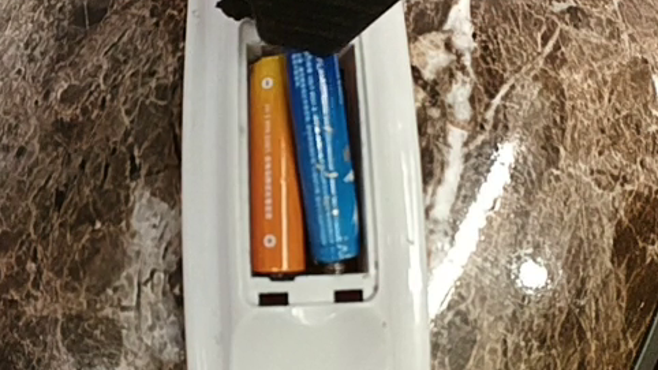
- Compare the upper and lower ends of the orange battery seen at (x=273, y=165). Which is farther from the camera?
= Upper.
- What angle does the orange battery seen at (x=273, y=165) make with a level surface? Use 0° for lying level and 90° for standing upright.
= 1 degree.
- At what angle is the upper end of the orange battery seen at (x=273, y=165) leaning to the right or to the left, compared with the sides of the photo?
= Left by 3 degrees.
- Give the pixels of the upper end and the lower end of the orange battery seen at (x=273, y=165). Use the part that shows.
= (x=267, y=56) and (x=280, y=274)
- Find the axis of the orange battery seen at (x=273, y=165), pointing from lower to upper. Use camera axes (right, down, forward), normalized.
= x=-0.08, y=-0.99, z=0.15
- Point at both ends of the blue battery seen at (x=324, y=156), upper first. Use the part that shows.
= (x=308, y=50) and (x=338, y=262)
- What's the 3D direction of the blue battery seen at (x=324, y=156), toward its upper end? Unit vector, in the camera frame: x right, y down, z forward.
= x=-0.14, y=-0.99, z=0.09
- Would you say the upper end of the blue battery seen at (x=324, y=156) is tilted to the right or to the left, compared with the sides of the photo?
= Left.
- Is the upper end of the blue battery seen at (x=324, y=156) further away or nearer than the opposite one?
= Further away.
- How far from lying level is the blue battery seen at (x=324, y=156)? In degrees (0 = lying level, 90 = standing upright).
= 4 degrees.
